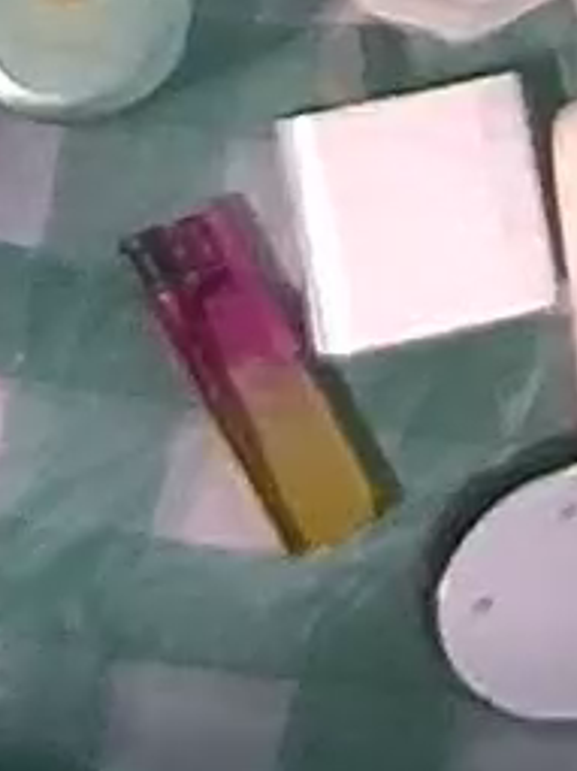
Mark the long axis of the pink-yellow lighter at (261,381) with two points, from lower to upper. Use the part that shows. (348,541) and (175,219)
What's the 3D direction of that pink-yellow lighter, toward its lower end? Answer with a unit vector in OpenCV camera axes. (0.44, 0.87, 0.20)
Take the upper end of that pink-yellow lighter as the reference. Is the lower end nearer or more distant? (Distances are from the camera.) more distant
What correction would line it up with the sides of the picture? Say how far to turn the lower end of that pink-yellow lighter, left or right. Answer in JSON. {"turn": "left", "degrees": 28}
